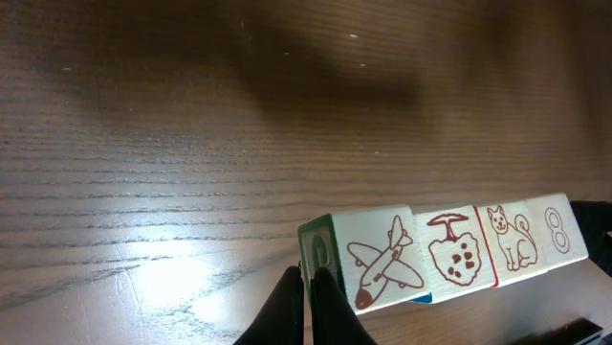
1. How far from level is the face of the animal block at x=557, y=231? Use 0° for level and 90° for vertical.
33°.
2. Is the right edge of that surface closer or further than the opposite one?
Further.
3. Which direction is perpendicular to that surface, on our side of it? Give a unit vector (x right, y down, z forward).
[0.23, -0.28, -0.93]
